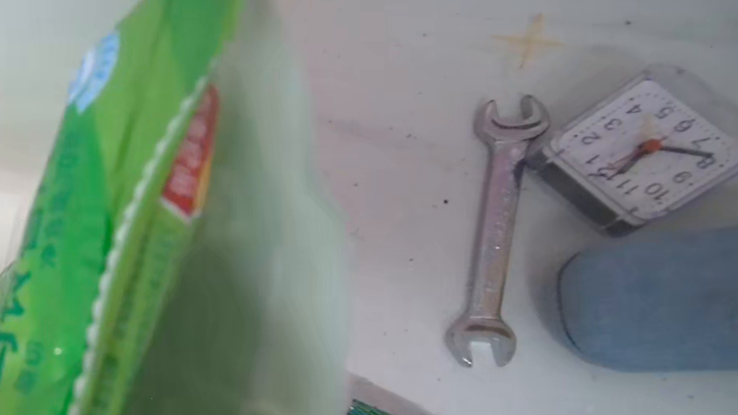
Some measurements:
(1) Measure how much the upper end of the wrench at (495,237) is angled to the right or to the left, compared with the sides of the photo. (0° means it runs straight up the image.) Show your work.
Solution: Ends: upper (515,97); lower (476,367)
Result: 8 deg right
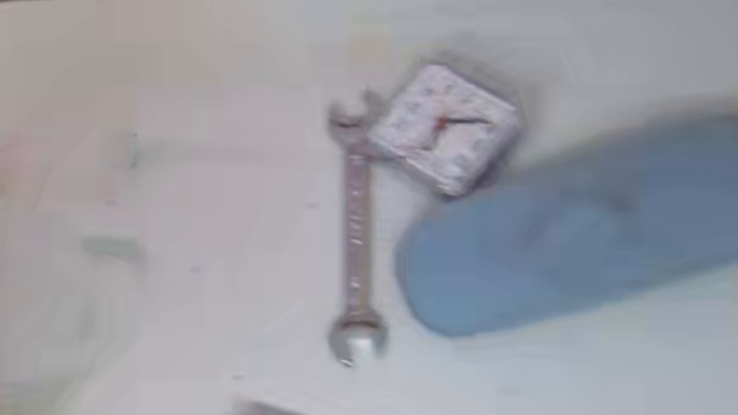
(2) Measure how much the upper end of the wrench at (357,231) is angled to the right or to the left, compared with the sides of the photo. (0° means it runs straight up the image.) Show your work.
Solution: Ends: upper (354,96); lower (360,367)
Result: 1 deg left
